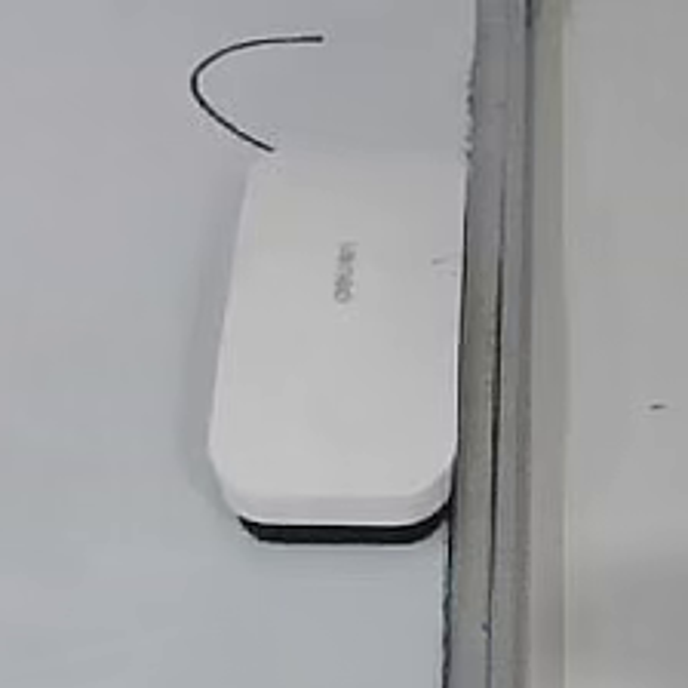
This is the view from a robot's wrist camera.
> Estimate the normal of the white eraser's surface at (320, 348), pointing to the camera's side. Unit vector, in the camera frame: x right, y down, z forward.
[-0.13, -0.70, -0.70]
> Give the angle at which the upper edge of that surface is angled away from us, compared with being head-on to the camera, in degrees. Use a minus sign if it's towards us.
45
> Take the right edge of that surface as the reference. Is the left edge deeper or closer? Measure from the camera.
deeper
